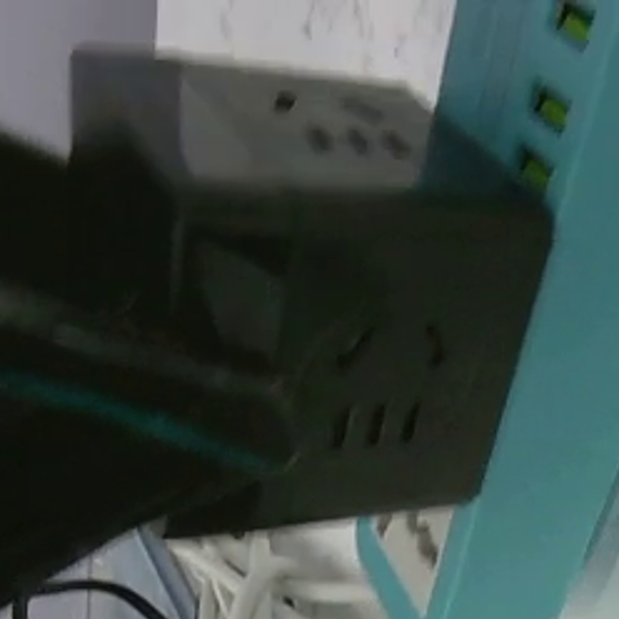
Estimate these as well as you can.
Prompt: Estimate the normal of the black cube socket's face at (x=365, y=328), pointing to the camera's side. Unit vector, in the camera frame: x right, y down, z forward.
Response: (0.34, 0.44, -0.83)

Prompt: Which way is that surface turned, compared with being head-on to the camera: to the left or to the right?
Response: right

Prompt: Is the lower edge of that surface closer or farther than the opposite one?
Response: farther

